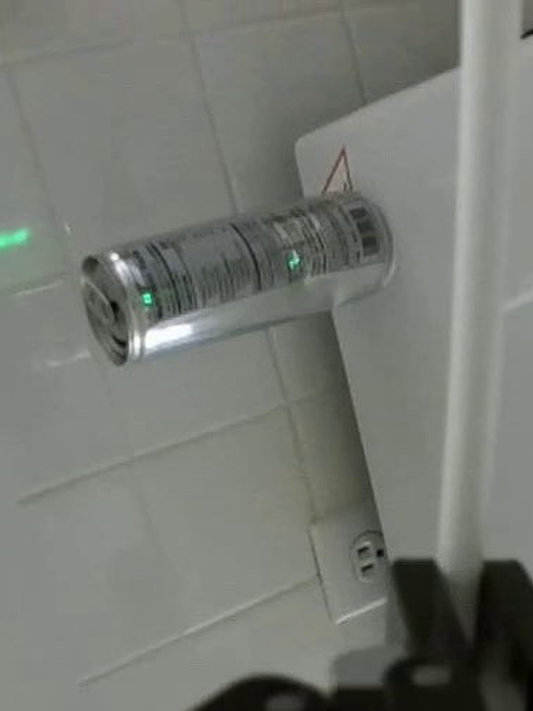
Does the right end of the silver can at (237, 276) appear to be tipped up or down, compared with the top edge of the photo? up
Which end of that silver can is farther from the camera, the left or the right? the right end
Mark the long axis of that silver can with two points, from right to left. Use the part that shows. (389, 230) and (87, 321)
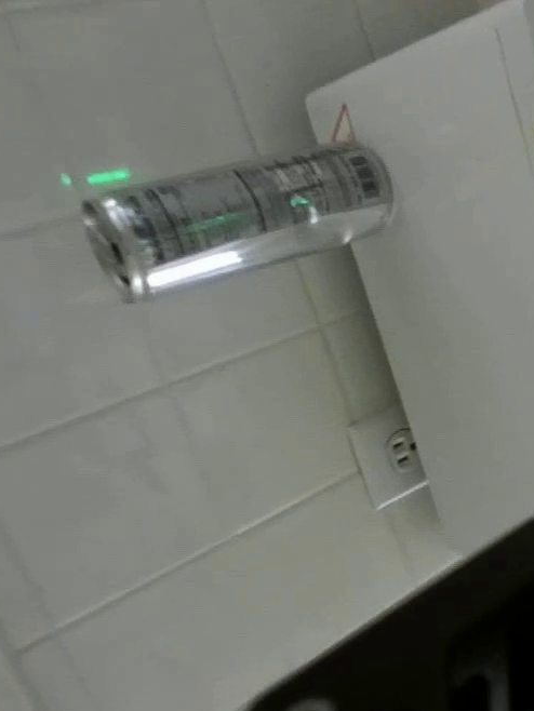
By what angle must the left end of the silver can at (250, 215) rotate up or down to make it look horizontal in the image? turn it 14 degrees up
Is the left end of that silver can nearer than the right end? yes
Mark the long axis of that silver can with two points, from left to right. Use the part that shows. (95, 255) and (389, 179)
